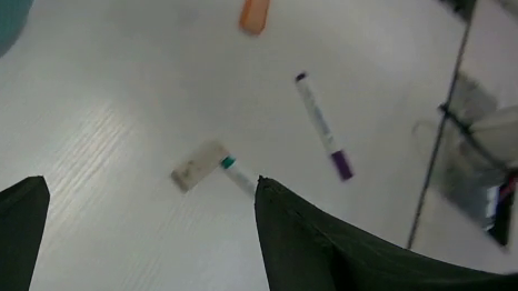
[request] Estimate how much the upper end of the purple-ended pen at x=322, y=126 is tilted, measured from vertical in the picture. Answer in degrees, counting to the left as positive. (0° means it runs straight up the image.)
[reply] 26
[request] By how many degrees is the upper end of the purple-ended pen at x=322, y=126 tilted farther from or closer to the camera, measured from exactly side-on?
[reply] 7° farther from the camera
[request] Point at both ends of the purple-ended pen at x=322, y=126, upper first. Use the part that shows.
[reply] x=297, y=74 and x=348, y=179
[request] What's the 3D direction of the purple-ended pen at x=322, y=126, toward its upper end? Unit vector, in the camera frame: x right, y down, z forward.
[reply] (-0.39, -0.91, 0.14)
